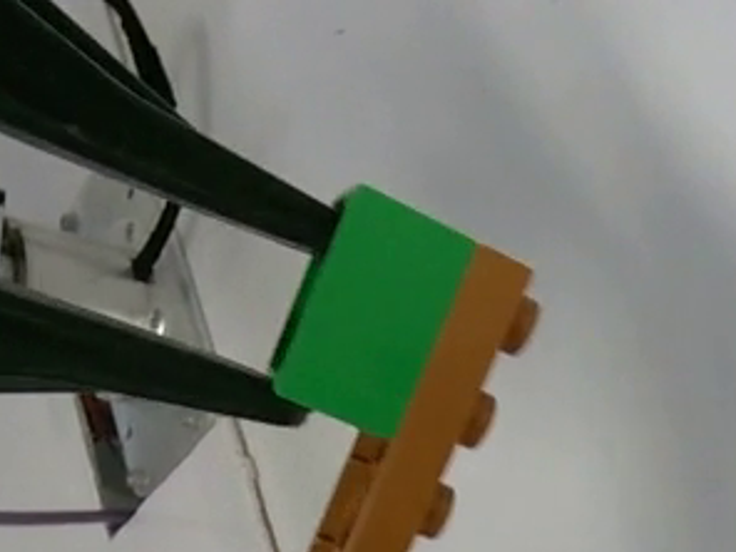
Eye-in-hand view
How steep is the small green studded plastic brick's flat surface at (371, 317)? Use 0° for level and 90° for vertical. 57°.
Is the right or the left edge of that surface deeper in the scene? Right.
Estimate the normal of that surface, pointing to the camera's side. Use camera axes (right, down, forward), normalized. (0.15, -0.01, -0.99)
